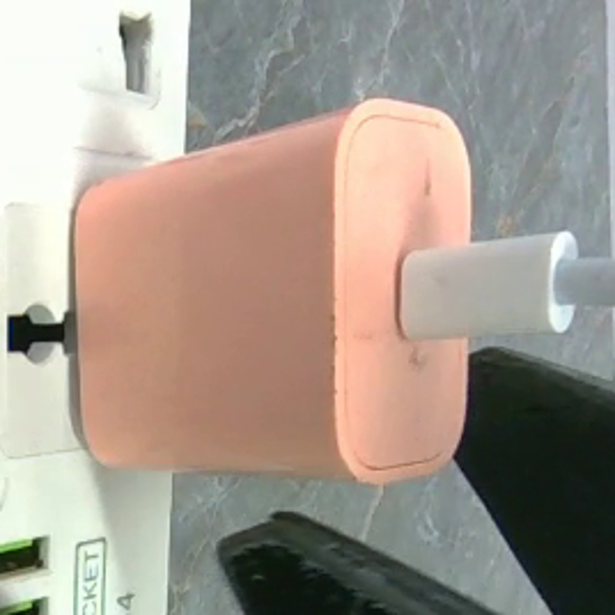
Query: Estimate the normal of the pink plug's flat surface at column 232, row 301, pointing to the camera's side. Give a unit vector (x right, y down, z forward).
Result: (-0.48, -0.09, -0.87)
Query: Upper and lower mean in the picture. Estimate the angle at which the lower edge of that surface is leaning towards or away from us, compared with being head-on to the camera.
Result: 6° towards
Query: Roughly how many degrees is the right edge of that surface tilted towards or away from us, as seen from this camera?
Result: 32° towards
